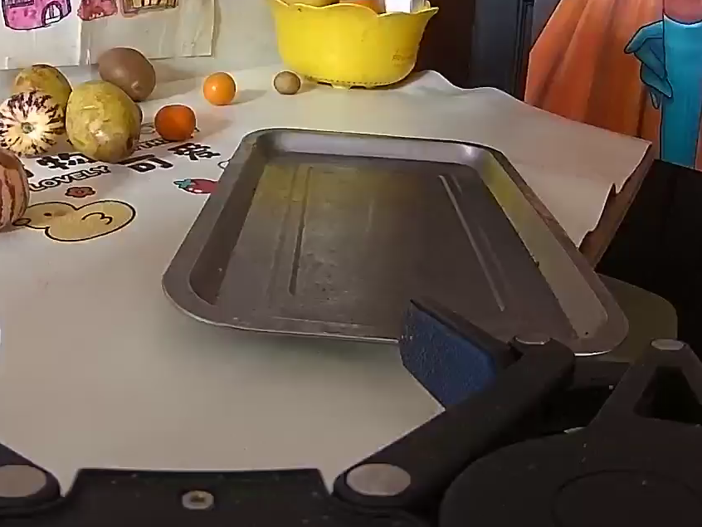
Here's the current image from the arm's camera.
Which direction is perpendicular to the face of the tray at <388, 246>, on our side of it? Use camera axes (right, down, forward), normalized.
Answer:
x=0.10, y=-0.89, z=-0.45
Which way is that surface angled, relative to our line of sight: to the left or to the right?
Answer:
to the right
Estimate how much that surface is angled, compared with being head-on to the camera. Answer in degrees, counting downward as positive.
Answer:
-65
